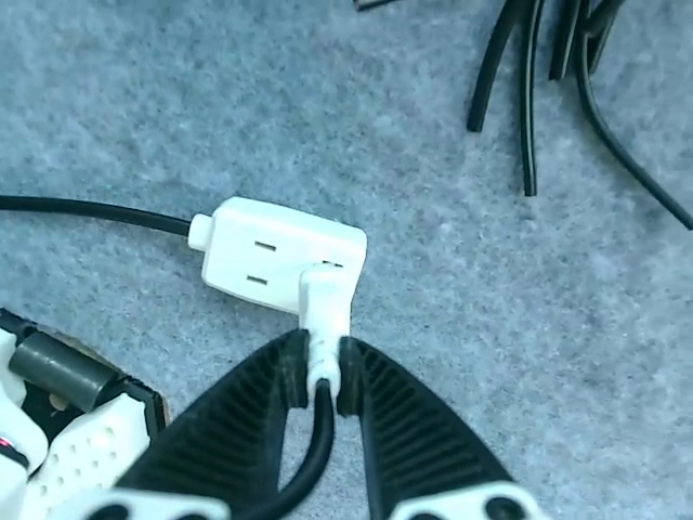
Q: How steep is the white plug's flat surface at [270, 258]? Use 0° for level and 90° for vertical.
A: 2 degrees
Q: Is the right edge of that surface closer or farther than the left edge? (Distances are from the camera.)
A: closer
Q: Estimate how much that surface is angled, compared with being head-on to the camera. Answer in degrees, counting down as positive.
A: 17
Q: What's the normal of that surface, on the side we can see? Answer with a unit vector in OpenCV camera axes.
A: (-0.08, 0.29, -0.95)
